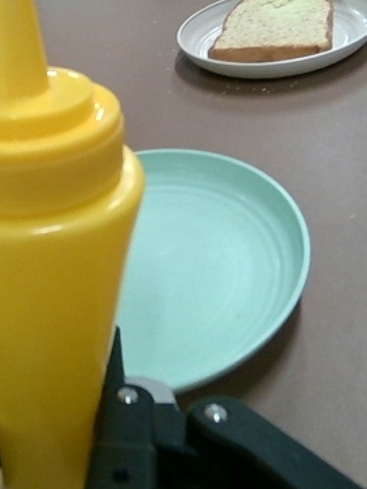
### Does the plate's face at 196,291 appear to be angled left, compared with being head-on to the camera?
Yes.

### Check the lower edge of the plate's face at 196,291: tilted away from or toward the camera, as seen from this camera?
Toward the camera.

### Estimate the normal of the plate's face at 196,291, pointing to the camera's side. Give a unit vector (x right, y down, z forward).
[-0.14, -0.72, -0.68]

